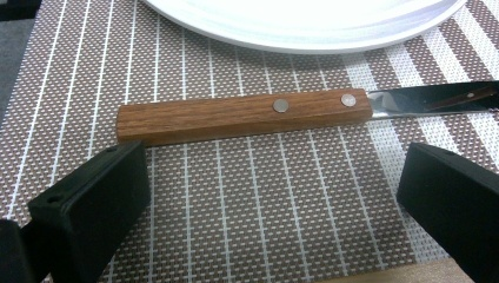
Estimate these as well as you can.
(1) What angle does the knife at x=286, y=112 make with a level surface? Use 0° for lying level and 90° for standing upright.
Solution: 4 degrees.
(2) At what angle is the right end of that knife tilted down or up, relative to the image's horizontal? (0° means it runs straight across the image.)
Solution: Up by 5 degrees.
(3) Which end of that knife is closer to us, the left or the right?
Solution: Left.
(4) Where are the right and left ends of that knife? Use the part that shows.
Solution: x=498, y=94 and x=115, y=127
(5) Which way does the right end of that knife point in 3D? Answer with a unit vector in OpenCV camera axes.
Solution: x=0.99, y=-0.10, z=0.12
